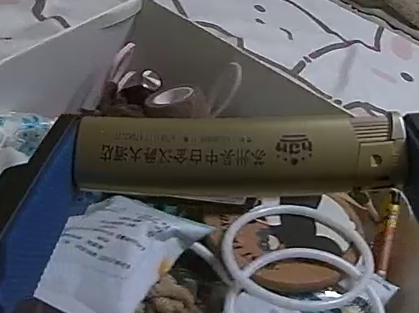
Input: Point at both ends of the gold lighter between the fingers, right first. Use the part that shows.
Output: column 409, row 147 and column 73, row 159
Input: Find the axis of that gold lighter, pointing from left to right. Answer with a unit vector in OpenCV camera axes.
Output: x=0.99, y=-0.02, z=-0.11
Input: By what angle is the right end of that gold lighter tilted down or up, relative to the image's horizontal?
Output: 2 degrees up
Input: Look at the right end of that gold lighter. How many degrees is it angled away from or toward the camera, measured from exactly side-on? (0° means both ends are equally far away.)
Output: 3 degrees toward
